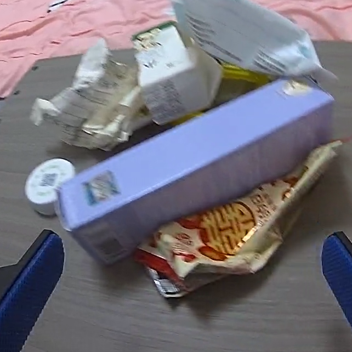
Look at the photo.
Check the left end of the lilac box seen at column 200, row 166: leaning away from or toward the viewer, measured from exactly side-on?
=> Toward.
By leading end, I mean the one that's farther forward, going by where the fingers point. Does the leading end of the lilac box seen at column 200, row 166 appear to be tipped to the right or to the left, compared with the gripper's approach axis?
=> Right.
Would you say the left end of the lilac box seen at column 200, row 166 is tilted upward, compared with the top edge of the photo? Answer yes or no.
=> No.
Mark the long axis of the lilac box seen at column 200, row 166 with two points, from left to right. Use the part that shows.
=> column 66, row 233 and column 332, row 96
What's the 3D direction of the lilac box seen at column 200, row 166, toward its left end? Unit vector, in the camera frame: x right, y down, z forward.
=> [-0.89, 0.45, -0.09]
